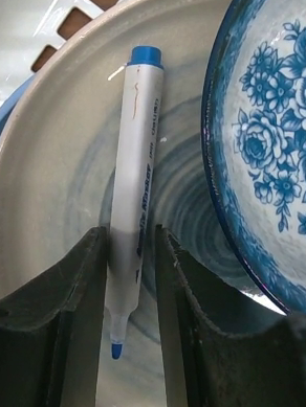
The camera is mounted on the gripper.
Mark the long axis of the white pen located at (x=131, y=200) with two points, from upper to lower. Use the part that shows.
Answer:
(x=146, y=46) and (x=115, y=358)
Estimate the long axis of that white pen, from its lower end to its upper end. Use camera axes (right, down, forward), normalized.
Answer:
[0.10, -0.98, -0.16]
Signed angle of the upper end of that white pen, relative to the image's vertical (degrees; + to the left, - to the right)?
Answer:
-6
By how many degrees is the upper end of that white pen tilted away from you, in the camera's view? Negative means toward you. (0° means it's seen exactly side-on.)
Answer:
-11
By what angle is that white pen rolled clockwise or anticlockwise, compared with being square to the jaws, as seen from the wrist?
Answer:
8° clockwise
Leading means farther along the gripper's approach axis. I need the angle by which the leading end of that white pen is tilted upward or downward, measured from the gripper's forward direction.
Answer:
47° up
